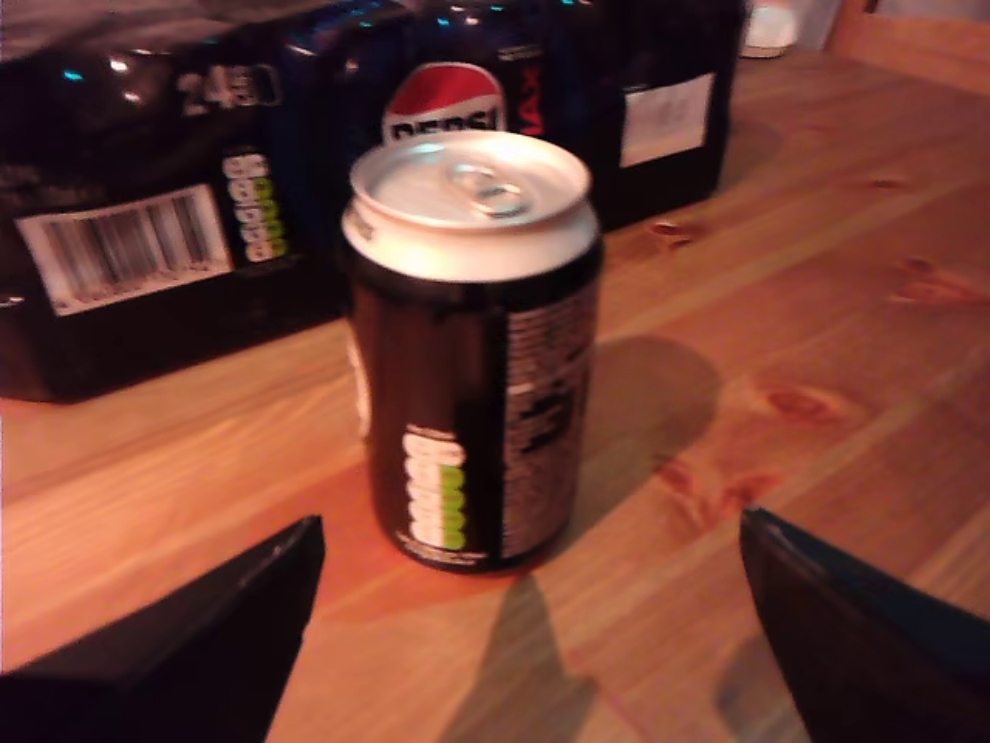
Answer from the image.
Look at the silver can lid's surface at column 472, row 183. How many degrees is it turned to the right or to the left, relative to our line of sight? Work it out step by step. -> Normal (right, down, forward): x=0.03, y=-0.76, z=-0.65
Result: Right by 1°.
